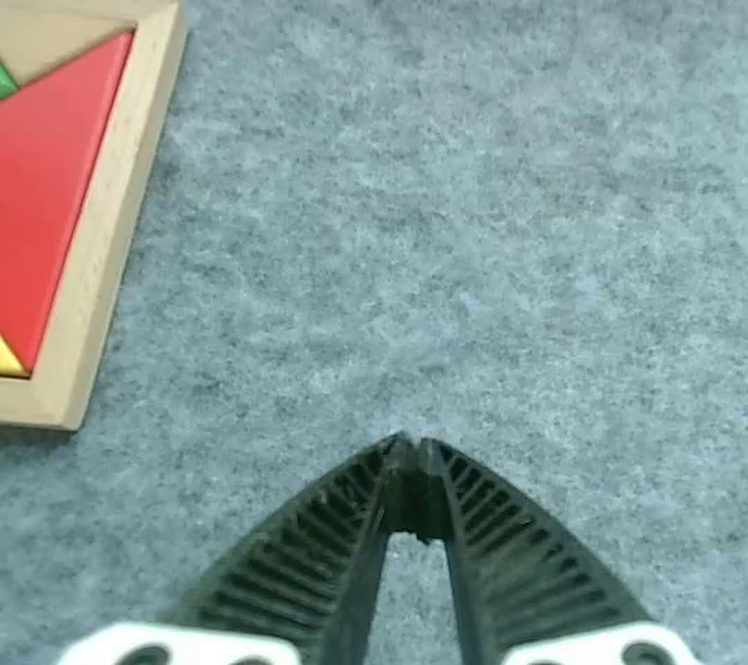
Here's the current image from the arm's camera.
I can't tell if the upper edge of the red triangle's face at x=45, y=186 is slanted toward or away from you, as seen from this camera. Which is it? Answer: away
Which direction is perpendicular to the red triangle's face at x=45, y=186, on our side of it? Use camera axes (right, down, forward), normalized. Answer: x=-0.06, y=-0.29, z=-0.95
